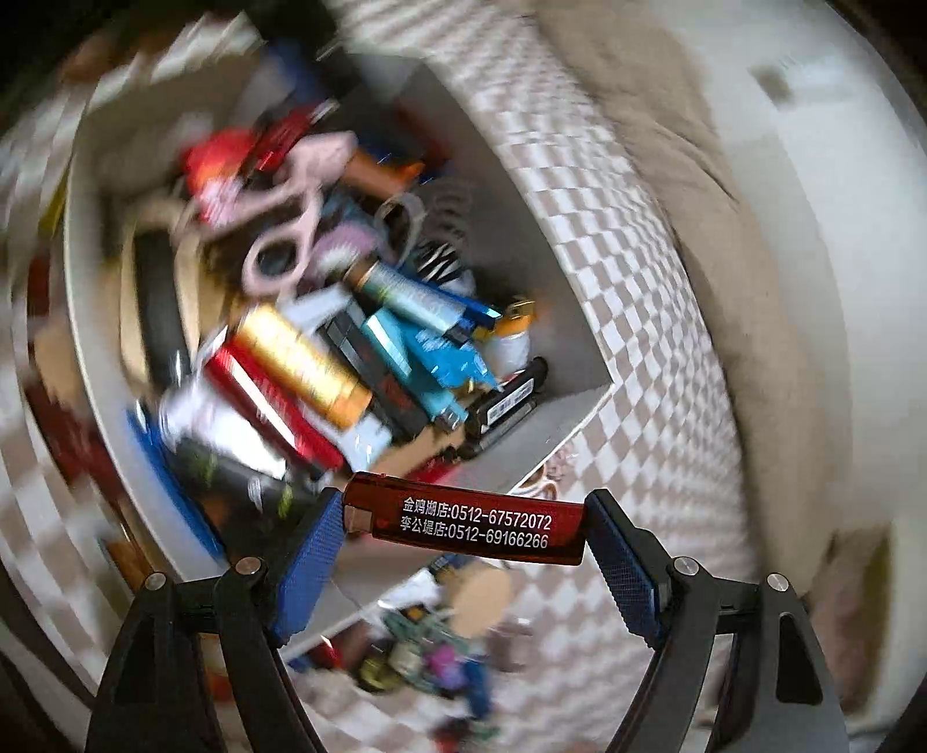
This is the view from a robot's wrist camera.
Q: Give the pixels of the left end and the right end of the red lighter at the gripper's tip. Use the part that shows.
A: [343, 494] and [585, 540]
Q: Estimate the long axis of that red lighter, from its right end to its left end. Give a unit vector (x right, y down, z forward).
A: (-0.98, -0.18, 0.06)
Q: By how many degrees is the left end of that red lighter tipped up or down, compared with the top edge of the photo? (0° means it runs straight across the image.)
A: up by 11 degrees
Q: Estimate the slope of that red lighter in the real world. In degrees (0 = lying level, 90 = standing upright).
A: 33 degrees
